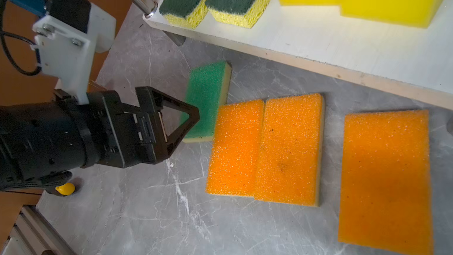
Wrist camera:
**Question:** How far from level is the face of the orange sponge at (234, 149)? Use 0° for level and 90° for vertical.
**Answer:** 1 degree

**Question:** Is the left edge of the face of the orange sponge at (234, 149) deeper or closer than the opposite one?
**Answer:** deeper

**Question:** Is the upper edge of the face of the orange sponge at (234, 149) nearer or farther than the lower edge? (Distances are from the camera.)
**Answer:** farther

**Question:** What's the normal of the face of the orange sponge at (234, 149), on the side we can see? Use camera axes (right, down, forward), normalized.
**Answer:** x=-0.57, y=-0.38, z=-0.73

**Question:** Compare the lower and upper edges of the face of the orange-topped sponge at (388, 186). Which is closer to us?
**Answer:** lower

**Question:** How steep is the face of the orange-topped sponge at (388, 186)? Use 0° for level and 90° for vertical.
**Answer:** 1 degree

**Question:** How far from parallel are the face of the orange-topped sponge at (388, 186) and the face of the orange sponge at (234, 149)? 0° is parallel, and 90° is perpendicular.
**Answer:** 1 degree

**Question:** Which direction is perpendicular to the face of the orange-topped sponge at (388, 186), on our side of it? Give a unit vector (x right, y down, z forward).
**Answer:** x=-0.58, y=-0.38, z=-0.72

